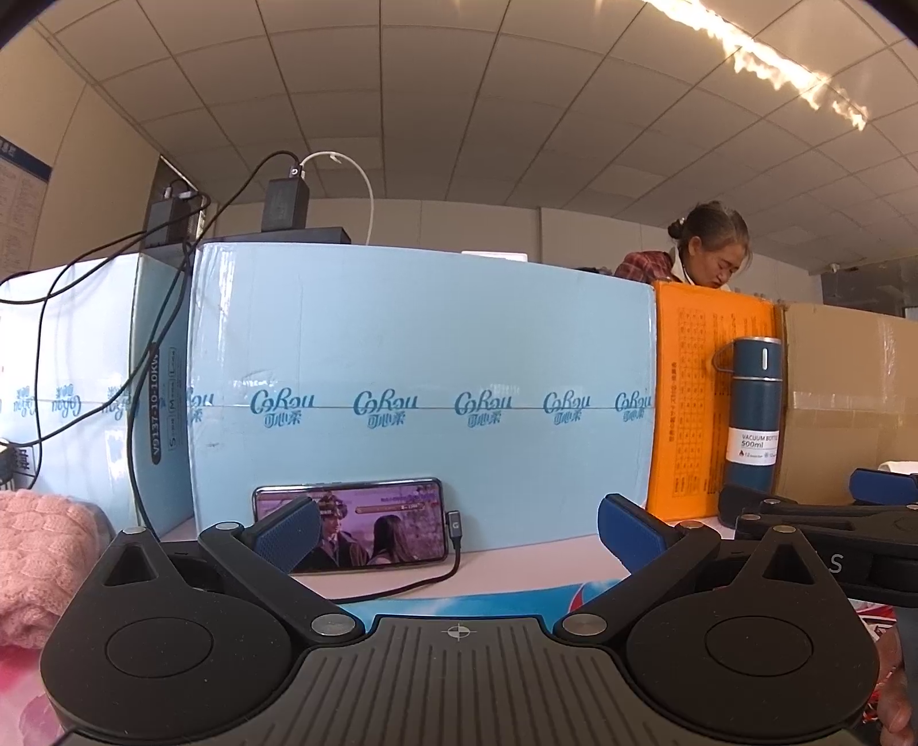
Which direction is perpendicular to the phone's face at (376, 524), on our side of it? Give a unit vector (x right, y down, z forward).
x=0.30, y=-0.21, z=-0.93
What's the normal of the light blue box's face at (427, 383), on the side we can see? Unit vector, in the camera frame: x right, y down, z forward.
x=0.31, y=-0.02, z=-0.95
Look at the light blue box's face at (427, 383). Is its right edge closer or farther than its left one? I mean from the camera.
Farther
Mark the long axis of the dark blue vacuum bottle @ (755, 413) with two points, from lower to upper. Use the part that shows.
(748, 489) and (756, 337)
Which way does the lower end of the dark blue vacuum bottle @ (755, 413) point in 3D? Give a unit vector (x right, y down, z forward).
x=-0.02, y=1.00, z=-0.02
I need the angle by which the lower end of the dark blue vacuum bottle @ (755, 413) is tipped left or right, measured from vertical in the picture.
3° left
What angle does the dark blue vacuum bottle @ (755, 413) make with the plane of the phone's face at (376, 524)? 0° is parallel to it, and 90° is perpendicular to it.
12°
